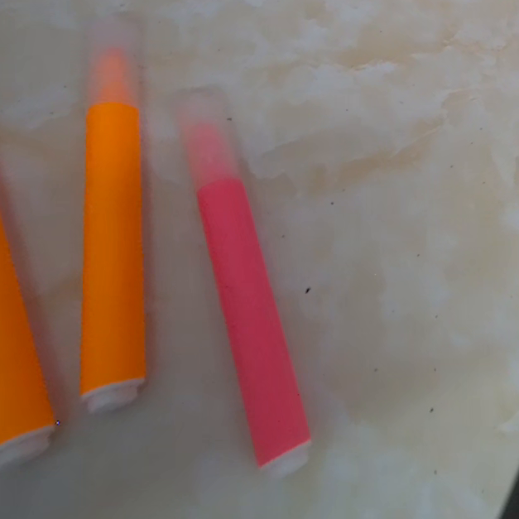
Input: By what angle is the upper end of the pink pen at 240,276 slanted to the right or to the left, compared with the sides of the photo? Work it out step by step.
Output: Ends: upper 196,90; lower 288,473
Result: 13 degrees to the left
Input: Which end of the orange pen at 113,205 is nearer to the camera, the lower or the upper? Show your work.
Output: Ends: lower 110,409; upper 116,16
Axis, upper to lower (right, down, forward): x=0.14, y=0.95, z=-0.29
Result: The lower end
